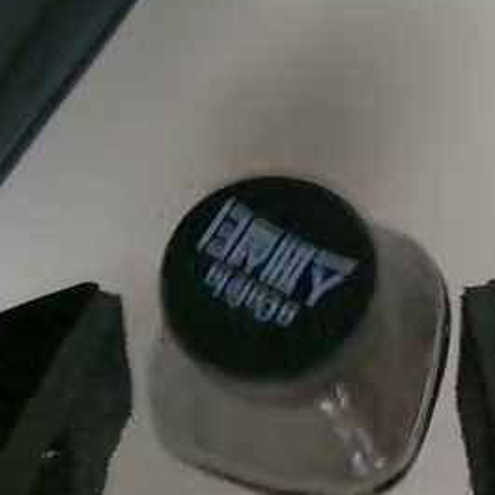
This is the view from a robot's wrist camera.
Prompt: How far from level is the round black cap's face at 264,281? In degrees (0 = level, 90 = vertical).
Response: 1°

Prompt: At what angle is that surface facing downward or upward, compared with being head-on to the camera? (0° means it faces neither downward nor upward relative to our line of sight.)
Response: up by 18°

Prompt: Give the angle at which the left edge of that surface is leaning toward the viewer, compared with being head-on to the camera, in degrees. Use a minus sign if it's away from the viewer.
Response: -7

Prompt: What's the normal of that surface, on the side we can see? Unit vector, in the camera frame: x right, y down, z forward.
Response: (-0.14, -0.35, -0.93)

